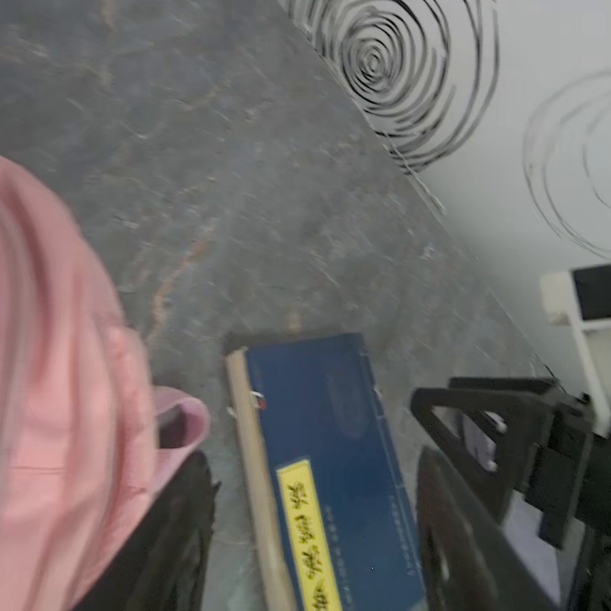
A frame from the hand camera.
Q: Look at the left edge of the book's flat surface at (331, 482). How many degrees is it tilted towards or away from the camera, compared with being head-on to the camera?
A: 38° towards the camera
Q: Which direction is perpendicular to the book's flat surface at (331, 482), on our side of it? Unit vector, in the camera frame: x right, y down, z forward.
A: (0.58, -0.34, -0.74)
